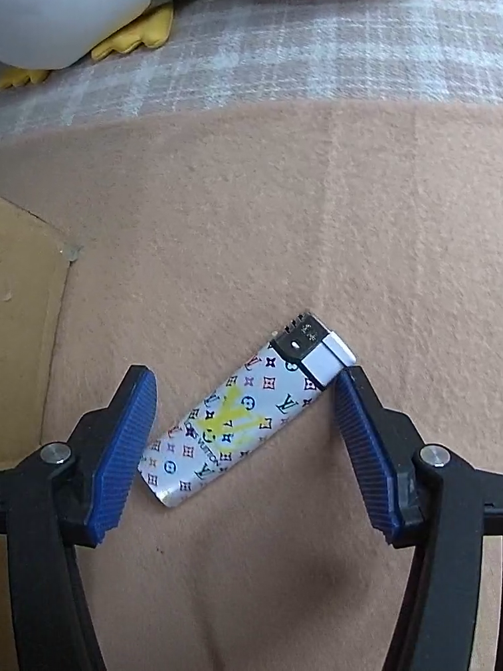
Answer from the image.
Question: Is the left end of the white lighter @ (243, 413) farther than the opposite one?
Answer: yep

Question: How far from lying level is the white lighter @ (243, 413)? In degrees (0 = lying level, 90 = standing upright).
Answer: 1°

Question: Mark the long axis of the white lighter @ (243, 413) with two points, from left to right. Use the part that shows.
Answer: (148, 489) and (334, 331)

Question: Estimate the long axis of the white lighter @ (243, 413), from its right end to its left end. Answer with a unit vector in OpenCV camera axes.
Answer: x=-0.73, y=0.67, z=0.10

